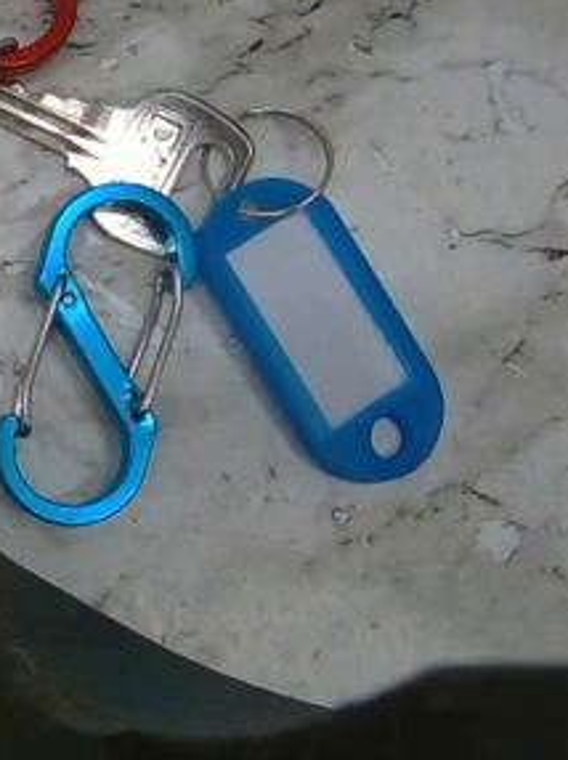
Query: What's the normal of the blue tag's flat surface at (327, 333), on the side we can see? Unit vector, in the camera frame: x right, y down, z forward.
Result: (0.49, -0.05, -0.87)
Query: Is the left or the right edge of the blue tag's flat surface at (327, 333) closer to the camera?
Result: Left
